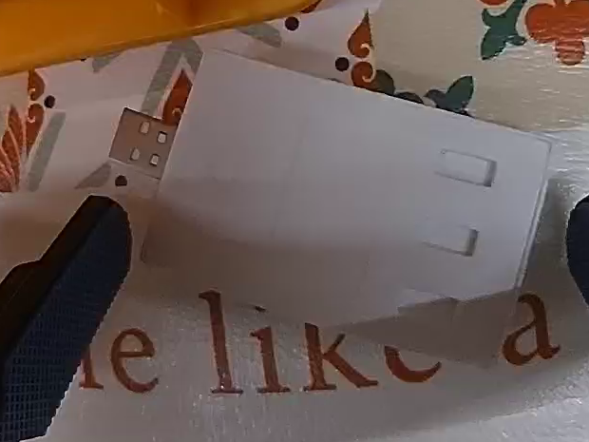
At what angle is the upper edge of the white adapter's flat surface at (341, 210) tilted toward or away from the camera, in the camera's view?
toward the camera by 2 deg

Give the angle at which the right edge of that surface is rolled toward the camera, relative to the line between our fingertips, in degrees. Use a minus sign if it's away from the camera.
5

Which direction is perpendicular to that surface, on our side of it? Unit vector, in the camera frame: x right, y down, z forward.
(-0.17, 0.05, -0.98)

